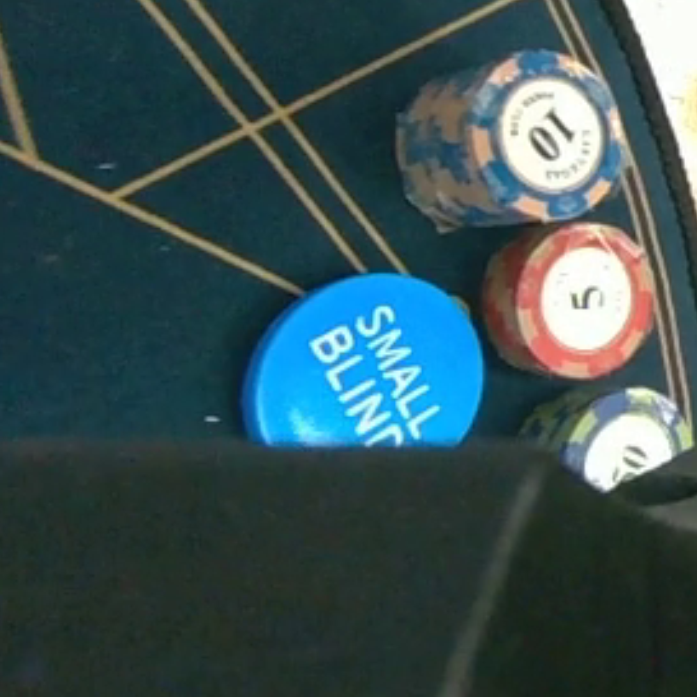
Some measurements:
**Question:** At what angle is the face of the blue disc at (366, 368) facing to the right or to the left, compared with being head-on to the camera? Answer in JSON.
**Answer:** {"direction": "right", "degrees": 26}

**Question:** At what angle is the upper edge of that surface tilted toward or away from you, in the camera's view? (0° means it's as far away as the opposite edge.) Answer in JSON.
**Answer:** {"direction": "toward", "degrees": 2}

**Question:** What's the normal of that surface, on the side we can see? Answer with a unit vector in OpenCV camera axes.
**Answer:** x=0.43, y=0.02, z=-0.90

